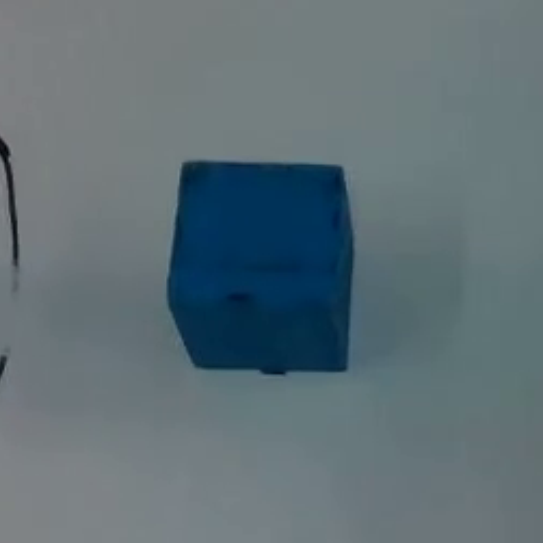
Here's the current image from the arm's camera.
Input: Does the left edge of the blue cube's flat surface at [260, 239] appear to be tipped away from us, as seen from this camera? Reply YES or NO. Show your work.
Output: Normal (right, down, forward): x=-0.13, y=-0.48, z=-0.87
Result: YES
